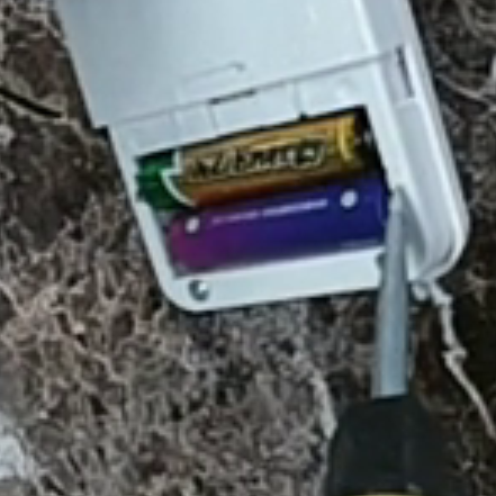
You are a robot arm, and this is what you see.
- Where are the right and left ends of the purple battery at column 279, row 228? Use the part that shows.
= column 389, row 208 and column 169, row 247
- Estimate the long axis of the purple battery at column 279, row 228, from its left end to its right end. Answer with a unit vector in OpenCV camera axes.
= (0.82, -0.14, -0.56)
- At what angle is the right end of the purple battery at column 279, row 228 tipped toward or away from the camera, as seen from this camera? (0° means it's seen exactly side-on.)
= 33 degrees toward
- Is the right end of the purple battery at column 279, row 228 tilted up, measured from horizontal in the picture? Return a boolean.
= true
